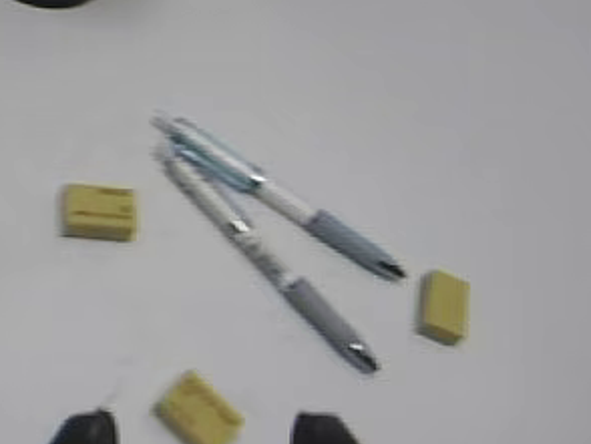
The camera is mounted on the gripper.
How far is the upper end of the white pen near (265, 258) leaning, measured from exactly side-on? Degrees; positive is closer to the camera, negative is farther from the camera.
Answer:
-8
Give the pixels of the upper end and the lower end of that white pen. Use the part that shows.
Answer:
(161, 148) and (373, 372)
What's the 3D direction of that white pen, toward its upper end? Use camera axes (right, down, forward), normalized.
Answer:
x=-0.69, y=-0.72, z=0.14
